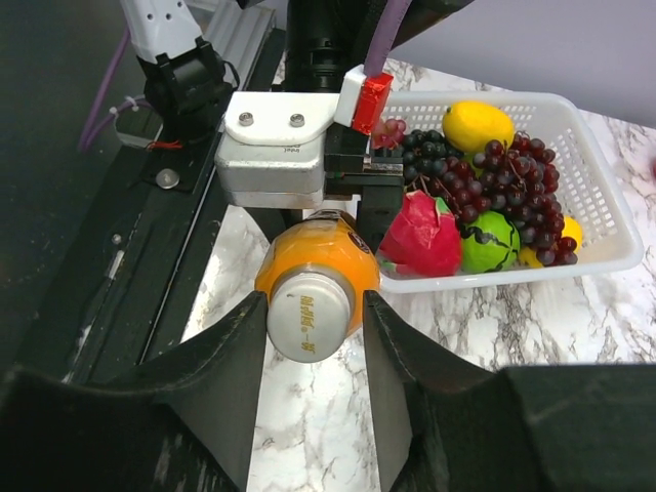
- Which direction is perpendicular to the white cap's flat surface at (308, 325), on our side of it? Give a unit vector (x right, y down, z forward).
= [-0.05, 0.29, -0.96]
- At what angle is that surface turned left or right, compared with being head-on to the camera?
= left by 6 deg
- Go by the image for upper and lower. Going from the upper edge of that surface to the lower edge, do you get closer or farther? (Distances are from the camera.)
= farther
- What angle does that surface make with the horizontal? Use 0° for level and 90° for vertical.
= 42 deg
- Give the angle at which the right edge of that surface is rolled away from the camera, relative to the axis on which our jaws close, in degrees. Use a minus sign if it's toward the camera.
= -2
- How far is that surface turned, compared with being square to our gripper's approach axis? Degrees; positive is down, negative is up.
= -33
